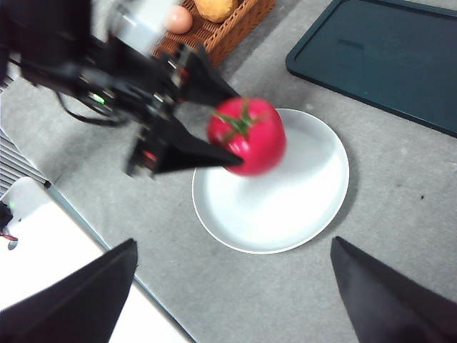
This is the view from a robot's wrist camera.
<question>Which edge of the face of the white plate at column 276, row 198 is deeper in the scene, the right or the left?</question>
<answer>The left edge.</answer>
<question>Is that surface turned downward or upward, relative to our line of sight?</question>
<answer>Upward.</answer>
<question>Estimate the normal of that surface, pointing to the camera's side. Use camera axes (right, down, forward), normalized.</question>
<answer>[-0.35, -0.44, -0.83]</answer>
